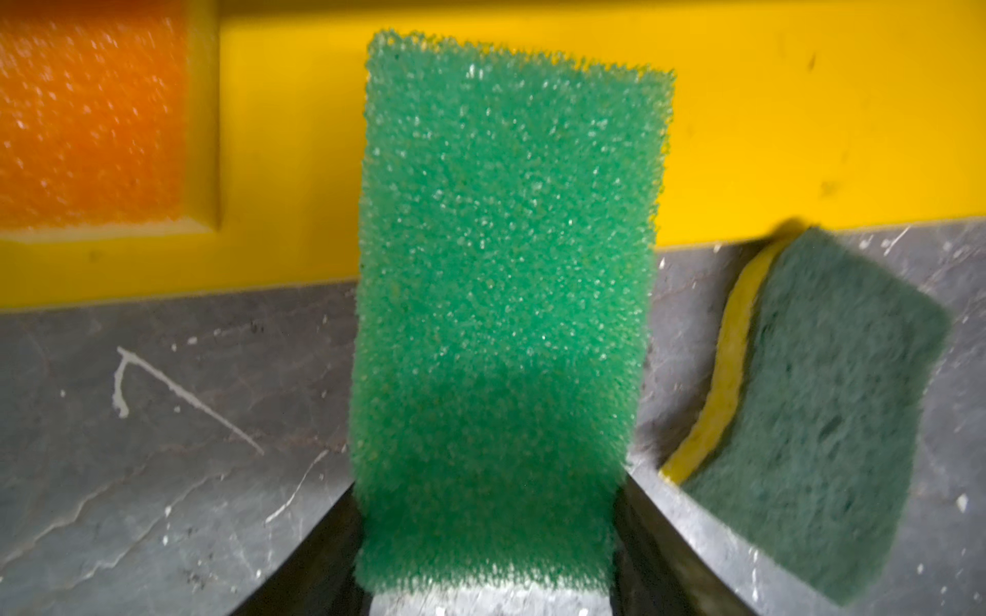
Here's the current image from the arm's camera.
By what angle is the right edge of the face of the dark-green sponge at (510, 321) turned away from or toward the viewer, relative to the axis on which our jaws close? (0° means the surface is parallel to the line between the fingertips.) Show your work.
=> Normal (right, down, forward): x=0.09, y=0.07, z=-0.99
Line between the fingertips: x=1.00, y=0.00, z=0.01
Result: 5 degrees away
